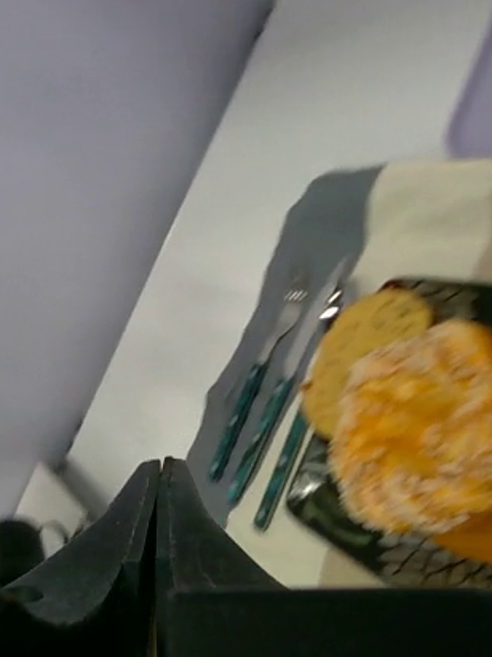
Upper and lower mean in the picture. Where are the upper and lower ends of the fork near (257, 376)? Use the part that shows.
(306, 272) and (209, 479)

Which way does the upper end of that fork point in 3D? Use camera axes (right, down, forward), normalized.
(0.42, -0.89, 0.15)

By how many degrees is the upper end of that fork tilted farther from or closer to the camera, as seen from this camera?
6 deg farther from the camera

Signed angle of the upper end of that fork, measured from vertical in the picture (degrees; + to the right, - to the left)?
25

